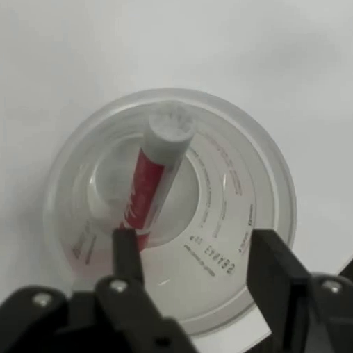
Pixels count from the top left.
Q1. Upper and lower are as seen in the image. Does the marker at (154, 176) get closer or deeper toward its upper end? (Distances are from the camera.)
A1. Closer.

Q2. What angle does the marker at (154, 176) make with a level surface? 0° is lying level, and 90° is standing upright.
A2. 56 deg.

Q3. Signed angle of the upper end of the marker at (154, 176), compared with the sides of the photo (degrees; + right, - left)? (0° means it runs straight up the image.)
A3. 20

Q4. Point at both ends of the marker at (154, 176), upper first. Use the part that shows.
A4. (181, 103) and (129, 246)

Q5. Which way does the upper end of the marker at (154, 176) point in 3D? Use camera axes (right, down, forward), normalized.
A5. x=0.22, y=-0.51, z=-0.83

